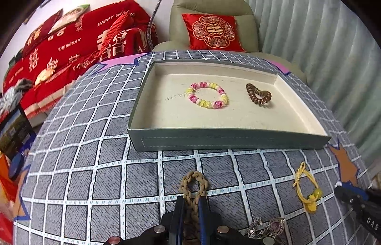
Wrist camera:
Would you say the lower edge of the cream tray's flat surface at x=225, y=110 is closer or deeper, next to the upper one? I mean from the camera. closer
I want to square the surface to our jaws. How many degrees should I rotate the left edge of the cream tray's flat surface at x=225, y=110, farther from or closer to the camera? turn it farther from the camera by 2 degrees
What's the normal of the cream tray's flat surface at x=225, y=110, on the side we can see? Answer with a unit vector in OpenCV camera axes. x=0.05, y=-0.74, z=-0.67
